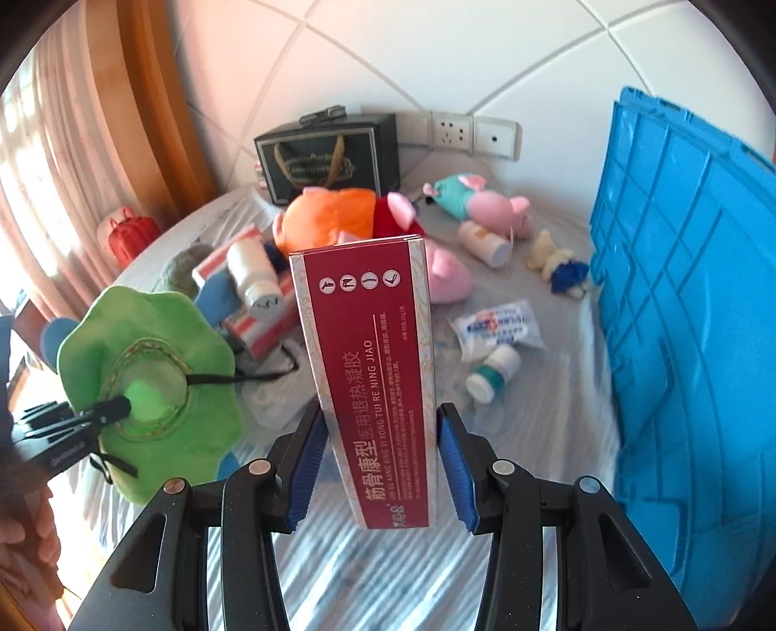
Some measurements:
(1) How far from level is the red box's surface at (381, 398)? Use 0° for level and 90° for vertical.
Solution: 53°
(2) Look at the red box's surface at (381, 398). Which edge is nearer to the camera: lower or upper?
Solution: the upper edge
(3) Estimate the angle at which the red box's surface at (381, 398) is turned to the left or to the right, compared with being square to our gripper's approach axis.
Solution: 0°
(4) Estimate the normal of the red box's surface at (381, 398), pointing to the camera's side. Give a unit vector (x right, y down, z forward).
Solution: (0.03, 0.20, -0.98)
